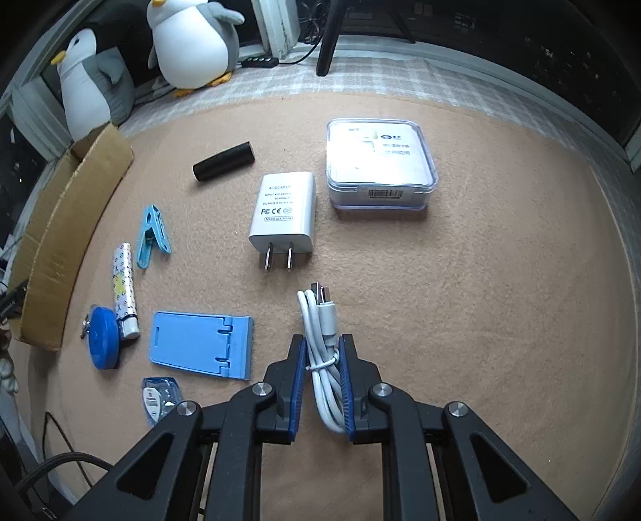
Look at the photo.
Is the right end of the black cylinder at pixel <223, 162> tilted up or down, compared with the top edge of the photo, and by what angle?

up by 21 deg

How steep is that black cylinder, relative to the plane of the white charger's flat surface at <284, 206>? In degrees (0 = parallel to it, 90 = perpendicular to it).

1 deg

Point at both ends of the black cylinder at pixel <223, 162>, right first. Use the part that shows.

<253, 152> and <194, 174>

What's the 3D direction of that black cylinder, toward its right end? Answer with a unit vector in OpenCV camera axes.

x=0.96, y=-0.28, z=0.05

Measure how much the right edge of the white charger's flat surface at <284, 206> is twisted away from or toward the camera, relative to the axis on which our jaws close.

toward by 5 deg

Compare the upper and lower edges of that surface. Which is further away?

upper

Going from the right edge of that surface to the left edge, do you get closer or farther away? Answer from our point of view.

farther away

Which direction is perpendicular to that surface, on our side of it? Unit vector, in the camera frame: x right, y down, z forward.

x=-0.09, y=-0.40, z=-0.91

